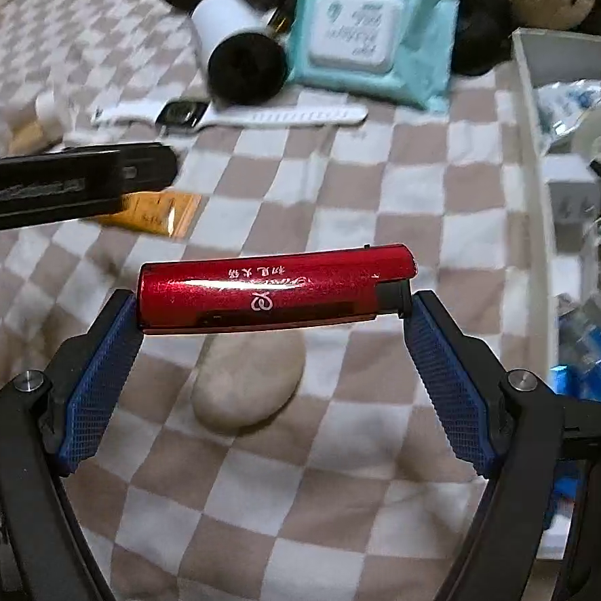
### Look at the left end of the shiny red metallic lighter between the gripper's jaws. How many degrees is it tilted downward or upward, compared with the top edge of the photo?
down by 6 degrees

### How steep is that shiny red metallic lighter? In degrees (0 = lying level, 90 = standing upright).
11 degrees

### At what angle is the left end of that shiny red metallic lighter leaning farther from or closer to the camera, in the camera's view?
closer by 1 degree

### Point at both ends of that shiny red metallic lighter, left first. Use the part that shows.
(136, 304) and (417, 276)

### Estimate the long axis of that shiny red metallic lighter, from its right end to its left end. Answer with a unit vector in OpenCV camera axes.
[-0.99, 0.11, -0.07]

